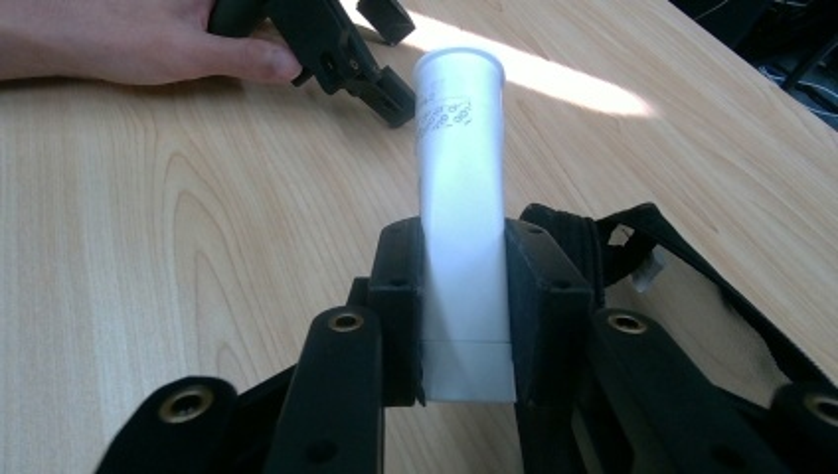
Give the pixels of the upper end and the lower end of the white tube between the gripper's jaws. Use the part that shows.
(456, 48) and (466, 400)
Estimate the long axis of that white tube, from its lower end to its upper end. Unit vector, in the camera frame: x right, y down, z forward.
x=0.00, y=-0.95, z=0.32
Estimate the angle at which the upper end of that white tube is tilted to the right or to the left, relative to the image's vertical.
2 degrees left
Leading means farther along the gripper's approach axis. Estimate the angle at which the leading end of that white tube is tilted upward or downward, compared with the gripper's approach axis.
53 degrees up
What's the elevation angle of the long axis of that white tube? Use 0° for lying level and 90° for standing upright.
15 degrees
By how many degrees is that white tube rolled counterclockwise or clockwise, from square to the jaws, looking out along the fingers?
0 degrees
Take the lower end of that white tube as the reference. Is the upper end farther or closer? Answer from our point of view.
farther
